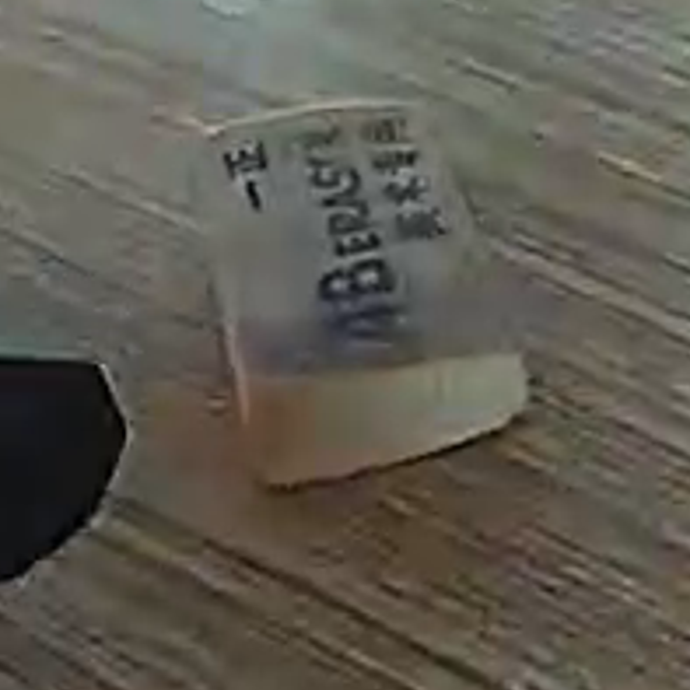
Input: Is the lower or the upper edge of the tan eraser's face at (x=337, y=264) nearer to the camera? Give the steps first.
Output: Normal (right, down, forward): (-0.12, -0.74, -0.67)
Result: lower
